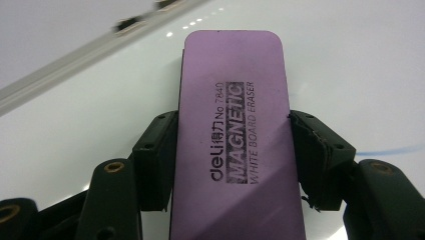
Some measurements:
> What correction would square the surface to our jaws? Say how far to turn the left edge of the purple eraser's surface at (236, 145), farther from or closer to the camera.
0°
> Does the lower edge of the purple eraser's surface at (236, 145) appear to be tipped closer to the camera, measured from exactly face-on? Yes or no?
yes
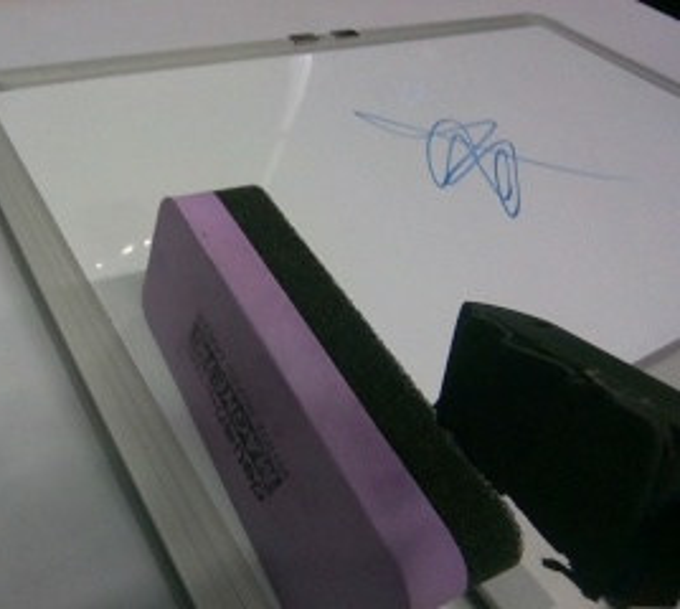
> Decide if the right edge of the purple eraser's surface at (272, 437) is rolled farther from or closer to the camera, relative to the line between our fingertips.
closer
